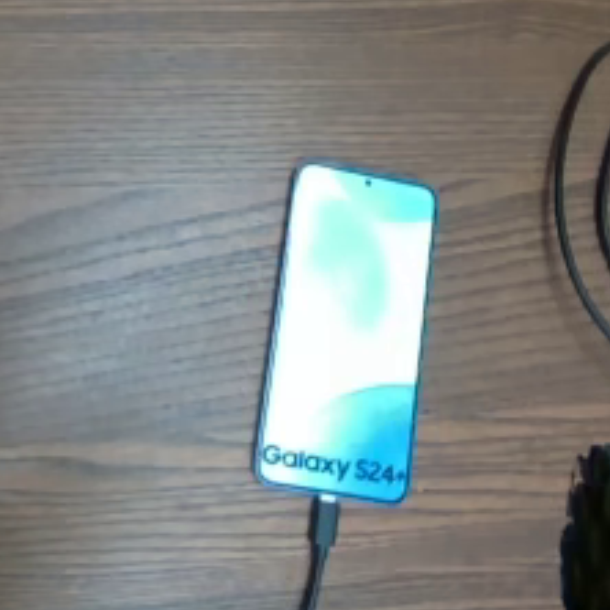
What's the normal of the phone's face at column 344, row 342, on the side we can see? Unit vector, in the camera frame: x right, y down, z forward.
(0.29, -0.09, -0.95)
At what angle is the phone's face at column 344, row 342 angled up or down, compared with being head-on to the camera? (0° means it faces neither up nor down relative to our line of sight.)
3° up
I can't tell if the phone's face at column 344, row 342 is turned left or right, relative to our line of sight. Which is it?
right
